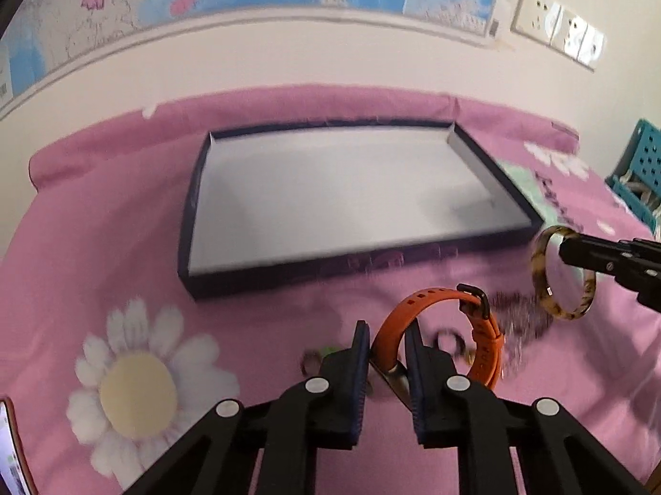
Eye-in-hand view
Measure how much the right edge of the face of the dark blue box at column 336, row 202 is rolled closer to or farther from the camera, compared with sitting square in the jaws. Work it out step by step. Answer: Normal (right, down, forward): (0.06, -0.63, -0.77)
Line between the fingertips: (0.99, 0.00, -0.17)
Result: farther from the camera by 11°
